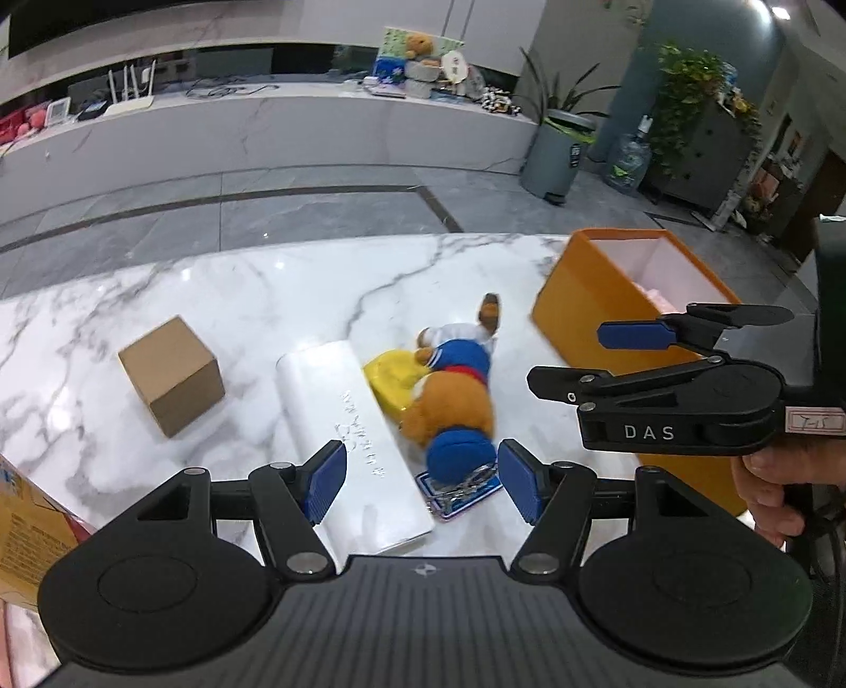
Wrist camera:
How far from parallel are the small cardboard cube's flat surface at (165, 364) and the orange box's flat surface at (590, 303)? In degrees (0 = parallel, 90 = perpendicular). 89°
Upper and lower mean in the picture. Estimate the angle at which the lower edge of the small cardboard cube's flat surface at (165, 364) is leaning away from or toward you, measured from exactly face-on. 40° toward
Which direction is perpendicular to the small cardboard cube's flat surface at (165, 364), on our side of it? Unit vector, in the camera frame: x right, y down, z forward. [0.24, -0.66, -0.71]
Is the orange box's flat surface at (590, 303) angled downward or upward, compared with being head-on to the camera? down
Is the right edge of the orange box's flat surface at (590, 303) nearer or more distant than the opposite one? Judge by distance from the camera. nearer
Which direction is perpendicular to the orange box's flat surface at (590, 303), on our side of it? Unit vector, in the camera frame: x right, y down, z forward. [-0.86, 0.21, -0.47]
